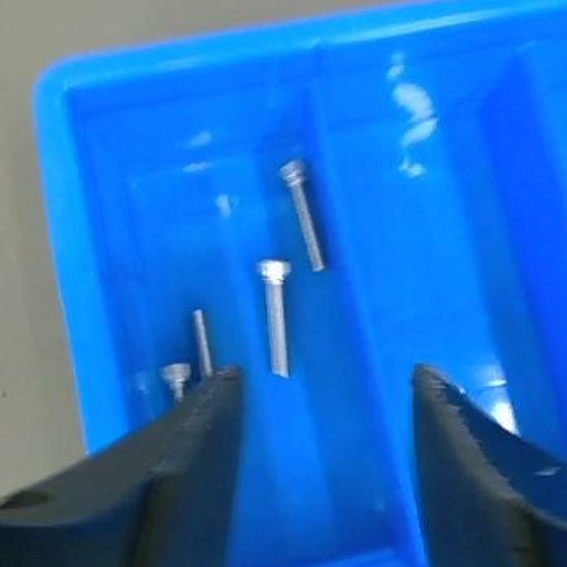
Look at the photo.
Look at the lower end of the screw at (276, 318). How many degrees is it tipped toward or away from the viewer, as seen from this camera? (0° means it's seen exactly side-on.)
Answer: 5° toward
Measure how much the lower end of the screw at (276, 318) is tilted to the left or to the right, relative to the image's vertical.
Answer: 4° right
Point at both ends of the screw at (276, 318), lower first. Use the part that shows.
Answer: (280, 377) and (272, 259)
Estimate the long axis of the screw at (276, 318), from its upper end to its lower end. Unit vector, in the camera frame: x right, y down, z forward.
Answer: x=0.07, y=0.99, z=-0.14
